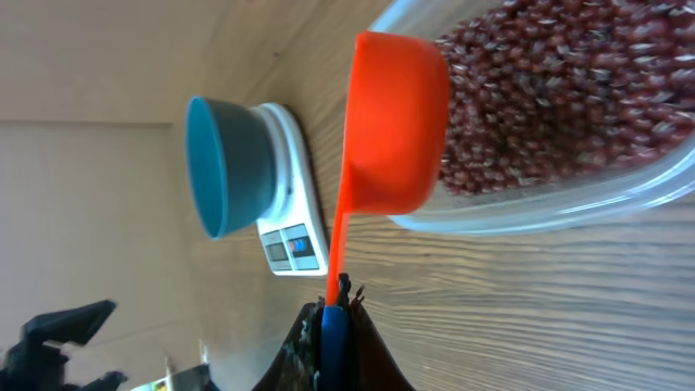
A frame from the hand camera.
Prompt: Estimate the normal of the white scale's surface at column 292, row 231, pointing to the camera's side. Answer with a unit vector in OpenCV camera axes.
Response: x=-0.78, y=0.21, z=-0.59

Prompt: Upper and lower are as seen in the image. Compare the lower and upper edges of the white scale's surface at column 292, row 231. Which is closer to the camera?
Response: The upper edge

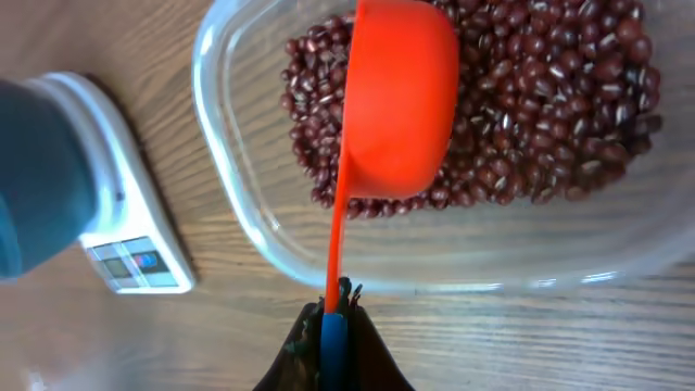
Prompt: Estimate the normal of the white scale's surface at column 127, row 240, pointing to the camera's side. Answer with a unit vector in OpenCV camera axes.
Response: x=-0.45, y=0.43, z=-0.79

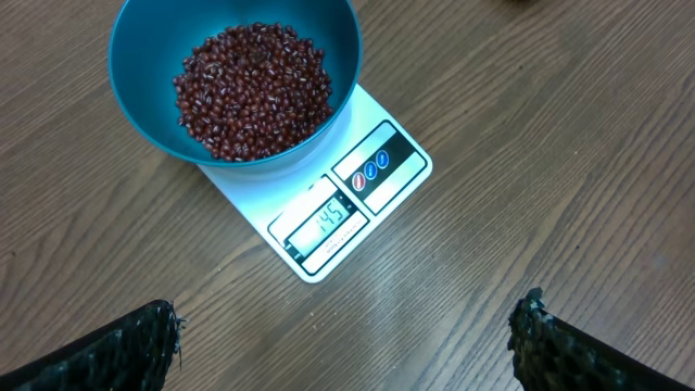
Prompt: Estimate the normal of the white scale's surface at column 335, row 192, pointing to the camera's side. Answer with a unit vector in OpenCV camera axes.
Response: x=0.08, y=-0.15, z=-0.99

